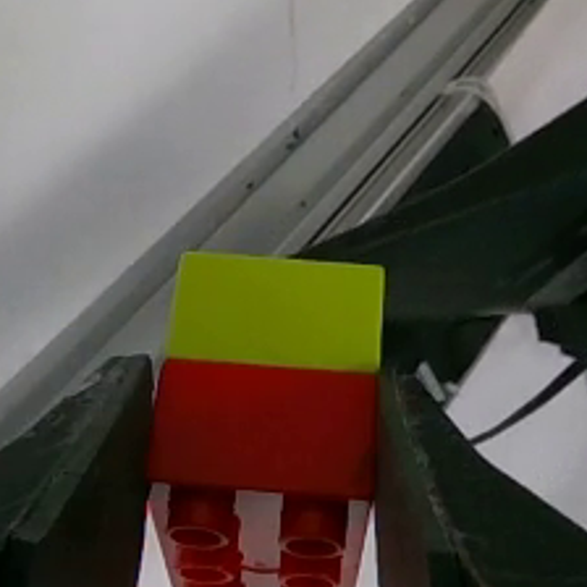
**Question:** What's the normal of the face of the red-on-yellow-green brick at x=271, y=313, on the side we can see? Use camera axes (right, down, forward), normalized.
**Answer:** [0.01, -0.50, -0.86]

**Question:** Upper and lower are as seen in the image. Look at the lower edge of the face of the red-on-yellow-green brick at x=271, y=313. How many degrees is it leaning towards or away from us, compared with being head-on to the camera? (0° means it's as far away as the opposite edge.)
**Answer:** 29° towards

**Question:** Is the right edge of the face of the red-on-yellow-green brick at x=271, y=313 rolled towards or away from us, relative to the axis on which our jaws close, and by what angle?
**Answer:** 1° away

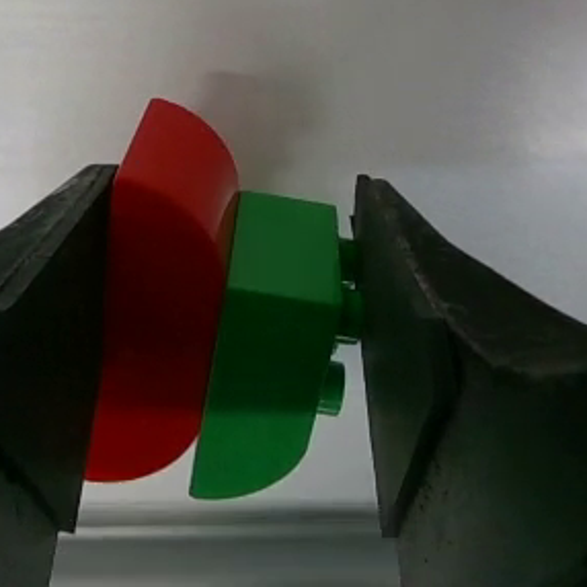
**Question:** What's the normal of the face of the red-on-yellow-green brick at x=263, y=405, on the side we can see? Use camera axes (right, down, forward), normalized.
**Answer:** [0.05, 0.59, -0.81]

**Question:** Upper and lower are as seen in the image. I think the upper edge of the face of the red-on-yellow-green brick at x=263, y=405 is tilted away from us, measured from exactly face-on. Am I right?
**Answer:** no

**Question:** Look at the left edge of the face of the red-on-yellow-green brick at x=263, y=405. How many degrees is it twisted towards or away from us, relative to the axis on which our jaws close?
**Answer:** 2° towards

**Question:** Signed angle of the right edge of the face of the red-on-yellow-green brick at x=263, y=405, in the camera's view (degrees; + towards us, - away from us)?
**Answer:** -2

